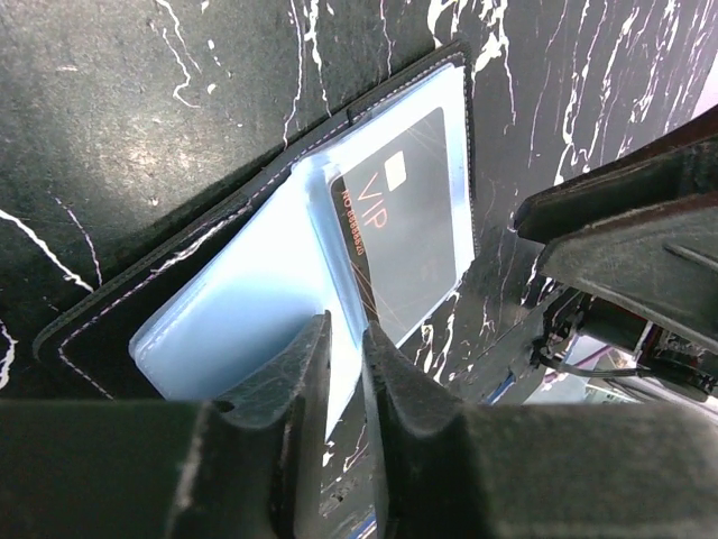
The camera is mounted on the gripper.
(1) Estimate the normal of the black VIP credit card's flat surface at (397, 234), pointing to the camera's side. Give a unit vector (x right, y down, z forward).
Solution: (0.73, 0.33, -0.60)
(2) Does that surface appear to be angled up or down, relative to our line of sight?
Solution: down
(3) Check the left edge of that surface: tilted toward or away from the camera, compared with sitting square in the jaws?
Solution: toward
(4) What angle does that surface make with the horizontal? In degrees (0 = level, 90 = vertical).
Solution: 2 deg
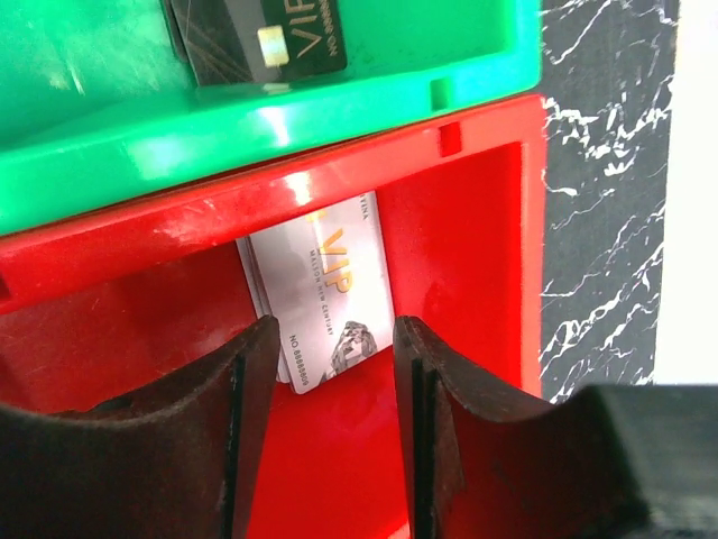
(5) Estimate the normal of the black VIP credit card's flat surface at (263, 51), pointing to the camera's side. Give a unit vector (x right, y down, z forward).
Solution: (0.52, 0.30, -0.80)
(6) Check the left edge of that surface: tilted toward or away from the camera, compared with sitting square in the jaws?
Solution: toward
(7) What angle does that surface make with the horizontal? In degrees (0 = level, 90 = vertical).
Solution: 4 deg
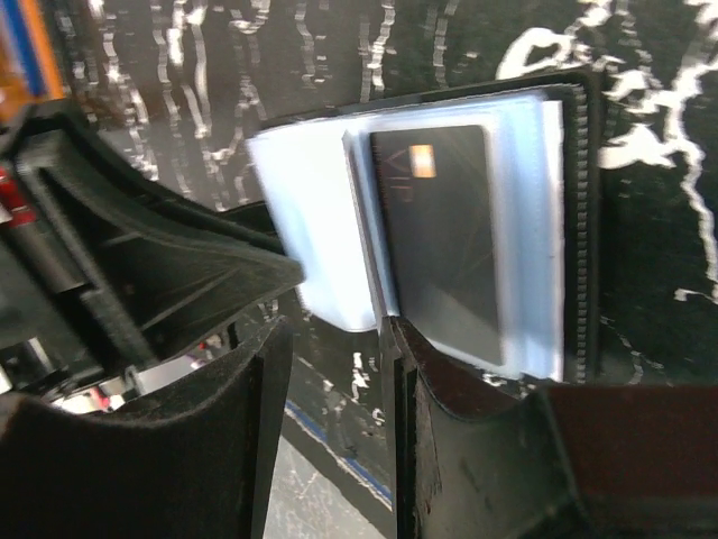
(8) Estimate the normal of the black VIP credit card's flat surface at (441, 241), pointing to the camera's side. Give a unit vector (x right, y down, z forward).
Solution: (-0.74, 0.39, -0.55)
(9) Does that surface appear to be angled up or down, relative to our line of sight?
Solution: down
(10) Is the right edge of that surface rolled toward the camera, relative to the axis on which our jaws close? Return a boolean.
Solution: true
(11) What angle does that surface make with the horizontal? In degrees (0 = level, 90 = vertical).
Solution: 4 deg
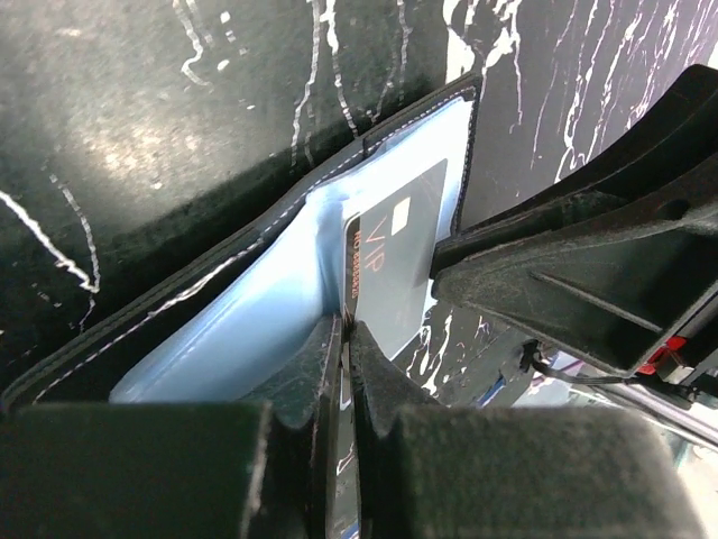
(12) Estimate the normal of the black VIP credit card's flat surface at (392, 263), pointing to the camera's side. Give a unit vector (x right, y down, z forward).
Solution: (0.77, 0.40, -0.50)
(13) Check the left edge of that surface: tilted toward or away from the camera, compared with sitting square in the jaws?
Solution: toward
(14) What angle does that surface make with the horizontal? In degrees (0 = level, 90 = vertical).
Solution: 5 deg
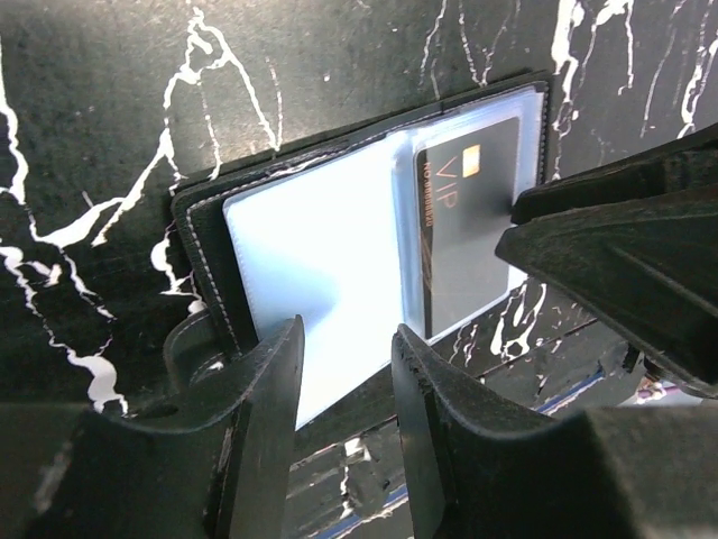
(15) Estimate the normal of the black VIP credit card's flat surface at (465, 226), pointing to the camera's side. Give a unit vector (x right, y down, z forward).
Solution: (0.57, 0.39, -0.73)
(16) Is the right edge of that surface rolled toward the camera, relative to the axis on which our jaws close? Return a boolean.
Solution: false
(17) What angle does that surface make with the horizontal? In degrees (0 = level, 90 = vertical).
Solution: 2 deg
